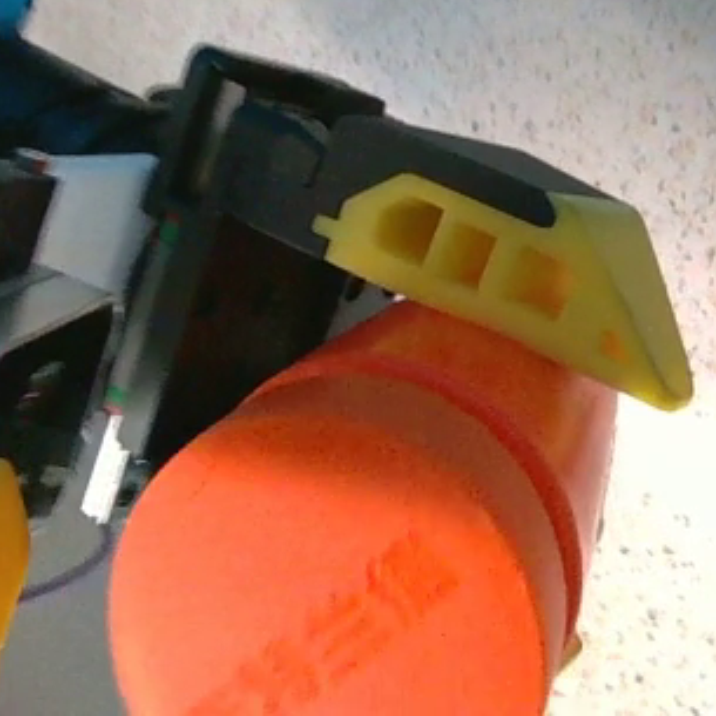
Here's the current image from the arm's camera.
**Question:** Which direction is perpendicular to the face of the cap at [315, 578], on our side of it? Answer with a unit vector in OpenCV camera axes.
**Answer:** (-0.30, 0.15, -0.94)

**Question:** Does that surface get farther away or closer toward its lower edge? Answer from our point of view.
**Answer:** Farther away

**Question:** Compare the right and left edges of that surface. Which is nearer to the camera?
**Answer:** Right

